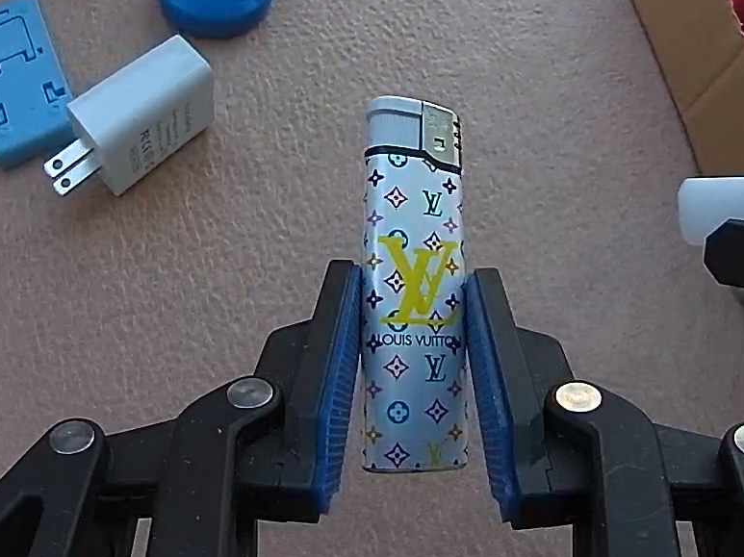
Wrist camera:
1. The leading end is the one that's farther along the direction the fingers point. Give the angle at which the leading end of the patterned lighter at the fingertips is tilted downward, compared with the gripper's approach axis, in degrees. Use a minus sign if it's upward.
-47
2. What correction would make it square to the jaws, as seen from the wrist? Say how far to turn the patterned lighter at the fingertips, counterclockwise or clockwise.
turn it 1 degree counterclockwise
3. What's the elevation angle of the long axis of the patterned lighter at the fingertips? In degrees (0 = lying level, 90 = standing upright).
6 degrees
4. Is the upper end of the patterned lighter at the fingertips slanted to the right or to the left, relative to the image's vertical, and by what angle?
0 degrees
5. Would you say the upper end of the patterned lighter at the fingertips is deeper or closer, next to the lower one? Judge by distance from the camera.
deeper
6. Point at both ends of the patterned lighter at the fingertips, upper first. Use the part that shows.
<415, 96> and <412, 472>
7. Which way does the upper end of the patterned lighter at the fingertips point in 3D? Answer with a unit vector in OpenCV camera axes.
[0.03, -0.98, 0.21]
